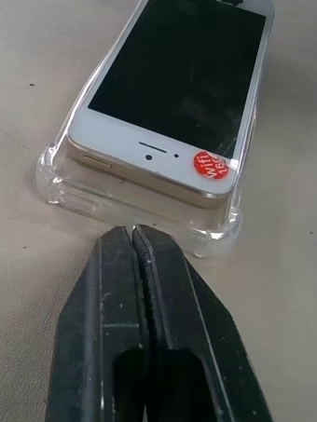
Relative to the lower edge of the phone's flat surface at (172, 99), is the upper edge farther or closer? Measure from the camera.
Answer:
farther
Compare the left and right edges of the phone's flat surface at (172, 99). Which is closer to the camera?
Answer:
the left edge
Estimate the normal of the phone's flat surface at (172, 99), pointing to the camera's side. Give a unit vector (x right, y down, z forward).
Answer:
x=0.25, y=-0.51, z=-0.82
